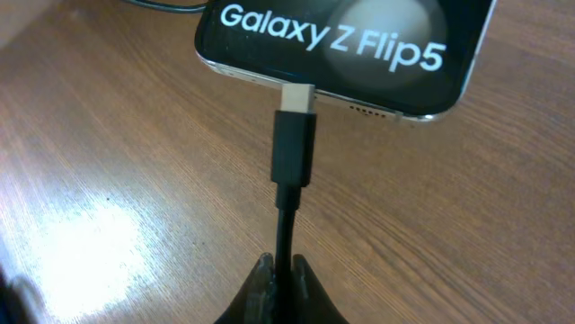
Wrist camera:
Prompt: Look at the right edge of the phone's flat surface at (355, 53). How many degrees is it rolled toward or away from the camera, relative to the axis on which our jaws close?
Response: 13° toward.

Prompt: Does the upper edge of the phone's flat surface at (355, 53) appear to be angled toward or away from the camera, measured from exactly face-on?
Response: Away.

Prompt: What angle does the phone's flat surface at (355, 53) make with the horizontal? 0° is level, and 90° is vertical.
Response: 14°.

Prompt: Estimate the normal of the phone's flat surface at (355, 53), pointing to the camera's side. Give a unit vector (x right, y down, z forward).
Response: (-0.22, -0.15, -0.96)

